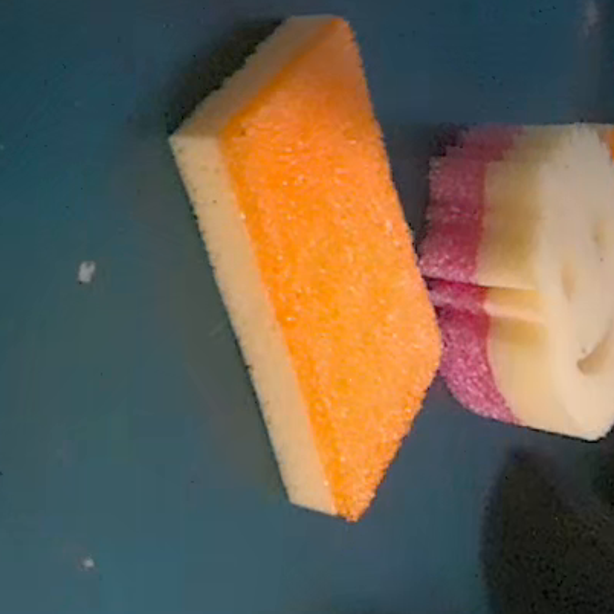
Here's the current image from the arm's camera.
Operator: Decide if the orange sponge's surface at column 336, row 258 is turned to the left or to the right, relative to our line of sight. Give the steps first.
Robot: Normal (right, down, forward): [0.85, 0.13, -0.52]
Result: right
